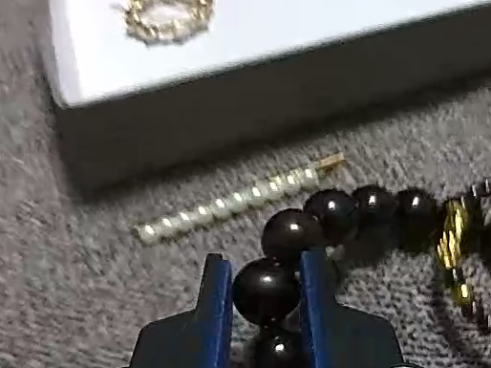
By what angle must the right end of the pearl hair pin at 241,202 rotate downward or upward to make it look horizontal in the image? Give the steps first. Ends: right 346,162; left 136,240
Result: turn it 21° down
